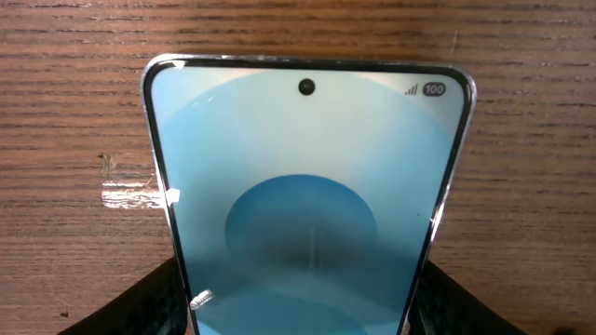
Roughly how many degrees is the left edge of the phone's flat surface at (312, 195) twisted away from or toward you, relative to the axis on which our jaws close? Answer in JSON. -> {"direction": "away", "degrees": 1}
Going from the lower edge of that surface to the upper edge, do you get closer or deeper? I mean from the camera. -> closer
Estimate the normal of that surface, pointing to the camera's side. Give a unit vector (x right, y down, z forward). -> [-0.02, 0.43, -0.90]
